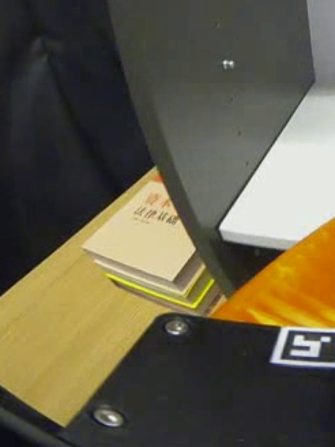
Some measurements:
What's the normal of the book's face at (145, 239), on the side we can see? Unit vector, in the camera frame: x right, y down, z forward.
[-0.30, -0.72, -0.63]
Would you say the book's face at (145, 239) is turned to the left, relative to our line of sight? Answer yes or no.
yes
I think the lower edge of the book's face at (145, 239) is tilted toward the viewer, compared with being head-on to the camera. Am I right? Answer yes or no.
yes
